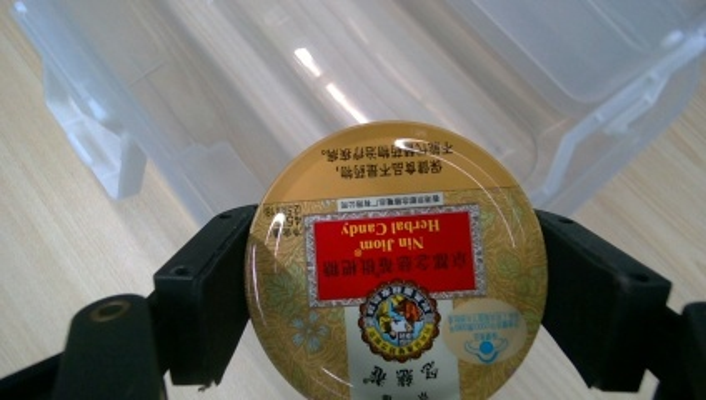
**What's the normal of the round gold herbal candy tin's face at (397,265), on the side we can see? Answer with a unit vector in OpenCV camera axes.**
(-0.01, -0.09, -1.00)

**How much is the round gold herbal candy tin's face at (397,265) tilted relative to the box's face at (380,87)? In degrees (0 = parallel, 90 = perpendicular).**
7 degrees.

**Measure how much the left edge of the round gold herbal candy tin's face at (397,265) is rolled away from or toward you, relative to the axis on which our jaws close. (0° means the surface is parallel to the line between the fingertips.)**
1 degree away from me.

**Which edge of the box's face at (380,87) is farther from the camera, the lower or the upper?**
The upper edge.

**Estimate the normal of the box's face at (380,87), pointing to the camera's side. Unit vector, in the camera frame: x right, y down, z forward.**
(0.03, -0.20, -0.98)

